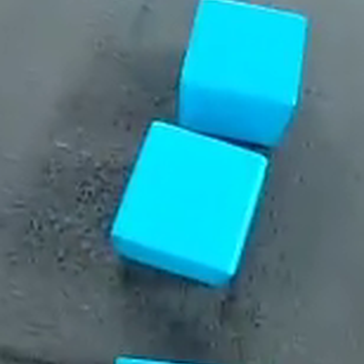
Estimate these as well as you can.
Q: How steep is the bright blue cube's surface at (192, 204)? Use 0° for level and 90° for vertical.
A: 0°
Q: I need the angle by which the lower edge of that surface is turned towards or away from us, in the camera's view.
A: 15° towards us
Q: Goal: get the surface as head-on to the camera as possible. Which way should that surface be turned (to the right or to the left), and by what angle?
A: turn it 3° to the left
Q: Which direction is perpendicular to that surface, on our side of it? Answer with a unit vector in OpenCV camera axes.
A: (0.04, -0.31, -0.95)
